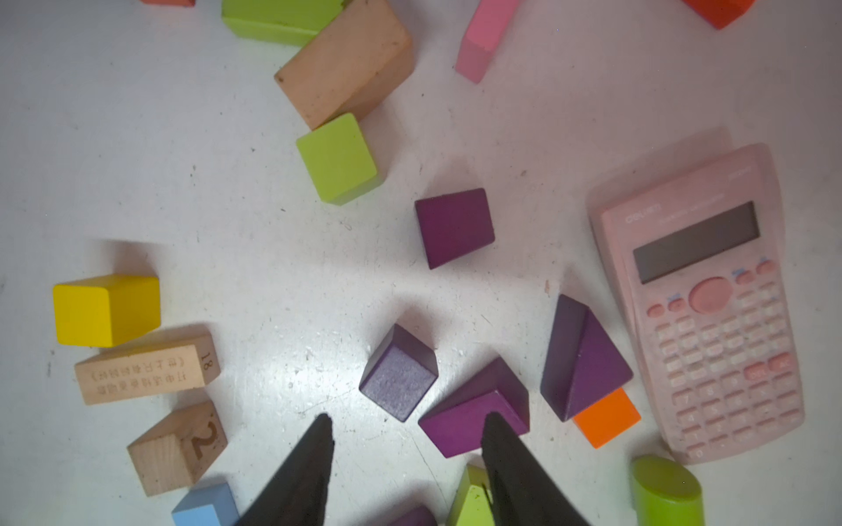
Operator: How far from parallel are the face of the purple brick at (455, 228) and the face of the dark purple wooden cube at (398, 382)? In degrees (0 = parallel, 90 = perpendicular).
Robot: 40°
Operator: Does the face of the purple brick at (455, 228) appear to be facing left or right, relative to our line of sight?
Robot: Right
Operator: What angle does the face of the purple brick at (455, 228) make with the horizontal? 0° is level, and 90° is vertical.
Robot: 42°
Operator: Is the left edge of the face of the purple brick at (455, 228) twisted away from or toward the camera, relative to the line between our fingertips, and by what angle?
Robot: Toward by 39°
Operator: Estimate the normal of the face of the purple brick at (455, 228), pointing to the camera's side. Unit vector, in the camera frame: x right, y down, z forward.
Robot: (0.67, -0.02, -0.75)
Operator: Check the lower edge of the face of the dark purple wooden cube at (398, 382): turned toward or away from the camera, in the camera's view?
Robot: Away
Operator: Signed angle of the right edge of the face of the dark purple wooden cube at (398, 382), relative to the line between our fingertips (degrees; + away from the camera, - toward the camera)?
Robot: 0
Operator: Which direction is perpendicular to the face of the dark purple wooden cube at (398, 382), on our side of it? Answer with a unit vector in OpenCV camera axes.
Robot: (0.05, 0.14, -0.99)
